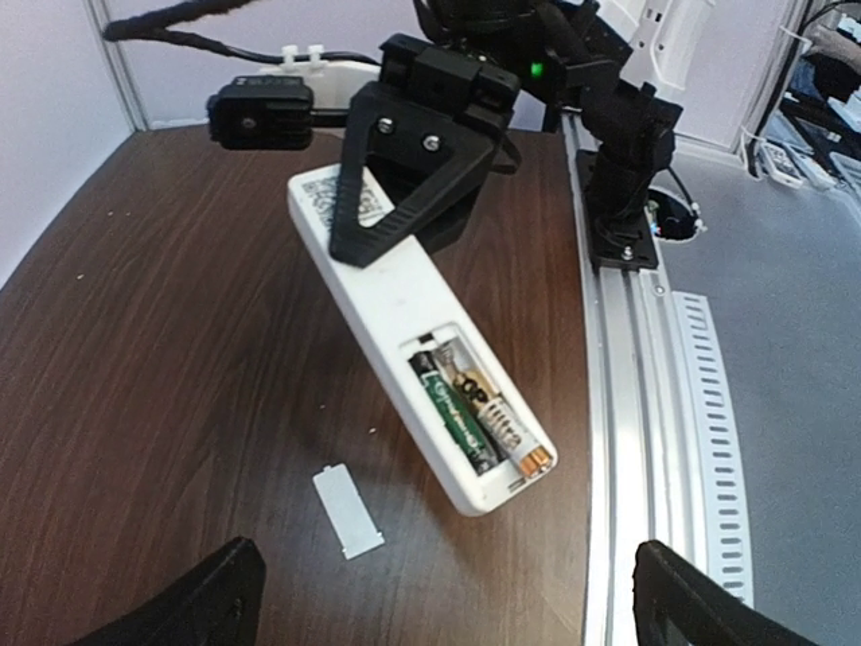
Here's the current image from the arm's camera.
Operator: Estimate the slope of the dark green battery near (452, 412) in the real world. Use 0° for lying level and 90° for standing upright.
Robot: 15°
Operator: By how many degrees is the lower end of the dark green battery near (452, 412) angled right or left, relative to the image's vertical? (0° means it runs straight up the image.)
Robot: 33° right
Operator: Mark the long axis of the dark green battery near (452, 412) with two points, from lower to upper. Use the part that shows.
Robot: (490, 469) and (415, 354)
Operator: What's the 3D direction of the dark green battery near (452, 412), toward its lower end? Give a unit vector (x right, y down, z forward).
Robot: x=0.53, y=0.80, z=-0.28
